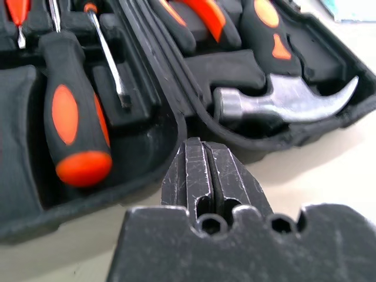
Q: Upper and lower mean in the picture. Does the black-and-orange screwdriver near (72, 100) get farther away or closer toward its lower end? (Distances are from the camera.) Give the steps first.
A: Ends: lower (88, 186); upper (54, 0)
Axis, upper to lower (right, down, forward): x=0.36, y=0.83, z=-0.43
Result: closer
